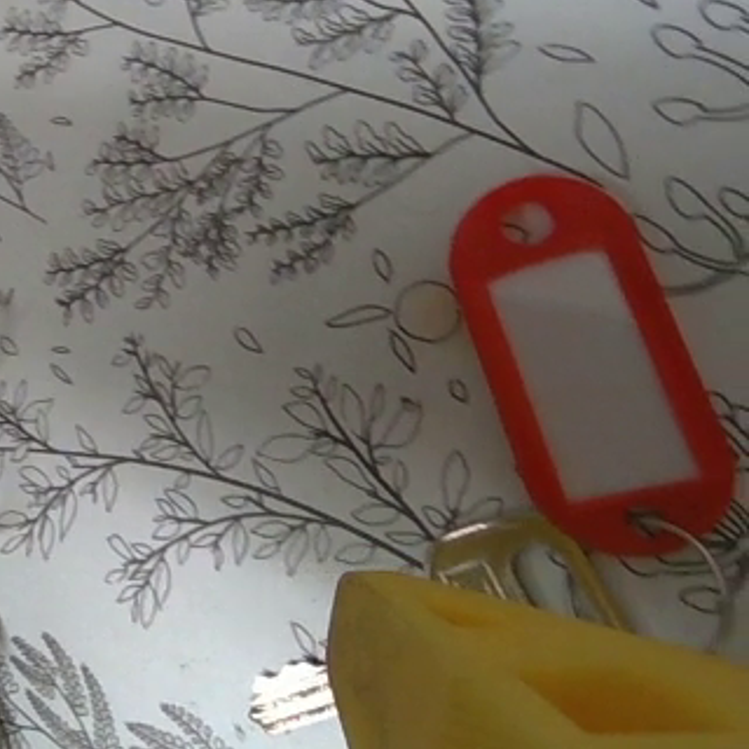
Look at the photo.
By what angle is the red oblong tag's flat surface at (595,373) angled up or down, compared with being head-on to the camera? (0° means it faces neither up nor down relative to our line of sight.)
Up by 4 degrees
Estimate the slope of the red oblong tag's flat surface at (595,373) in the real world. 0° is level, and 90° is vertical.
3 degrees
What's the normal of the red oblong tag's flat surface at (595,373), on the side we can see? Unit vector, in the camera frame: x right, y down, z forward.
(-0.27, -0.07, -0.96)
